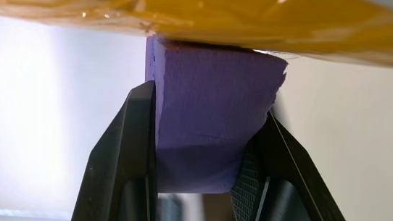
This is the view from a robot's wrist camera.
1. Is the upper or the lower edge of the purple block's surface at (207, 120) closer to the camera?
the upper edge
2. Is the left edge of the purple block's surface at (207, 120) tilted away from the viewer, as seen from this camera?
nope
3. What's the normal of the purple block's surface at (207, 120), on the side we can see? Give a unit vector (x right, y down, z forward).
x=0.17, y=0.59, z=-0.79
